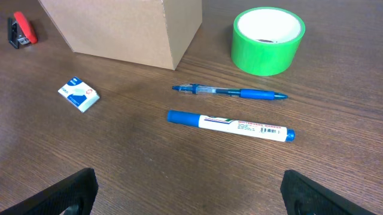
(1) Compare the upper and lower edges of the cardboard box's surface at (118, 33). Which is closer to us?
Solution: The upper edge.
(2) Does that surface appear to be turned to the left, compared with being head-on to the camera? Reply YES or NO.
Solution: YES
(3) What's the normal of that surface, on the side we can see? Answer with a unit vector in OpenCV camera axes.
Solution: (-0.37, 0.79, -0.49)
